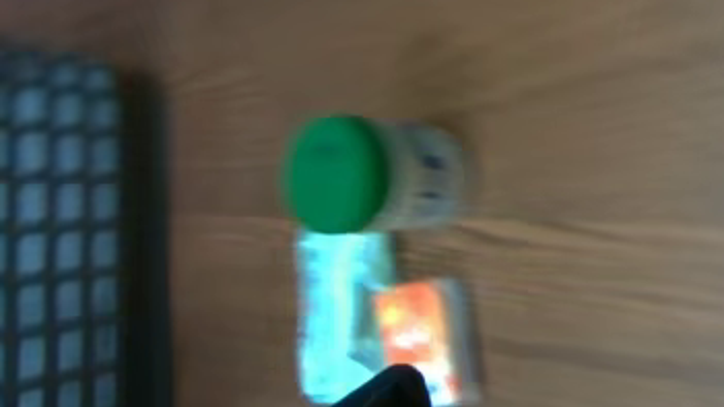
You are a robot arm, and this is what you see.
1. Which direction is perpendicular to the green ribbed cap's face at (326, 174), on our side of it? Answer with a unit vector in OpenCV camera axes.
[-0.76, 0.03, -0.65]
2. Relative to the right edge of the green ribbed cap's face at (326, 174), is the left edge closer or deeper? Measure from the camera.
deeper
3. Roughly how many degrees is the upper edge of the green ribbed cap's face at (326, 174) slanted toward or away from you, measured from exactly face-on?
0°
